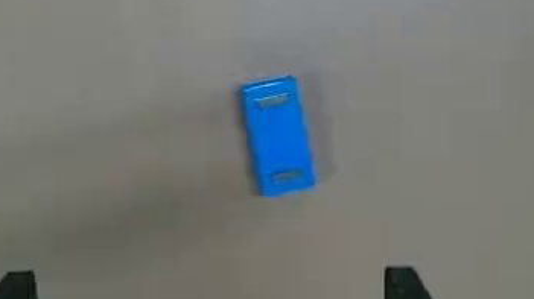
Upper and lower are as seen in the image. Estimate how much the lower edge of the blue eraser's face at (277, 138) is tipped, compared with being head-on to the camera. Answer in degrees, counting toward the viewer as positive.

-10

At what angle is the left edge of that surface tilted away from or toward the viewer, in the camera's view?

5° toward the viewer

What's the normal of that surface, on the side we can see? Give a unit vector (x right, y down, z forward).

(0.07, 0.19, -0.98)

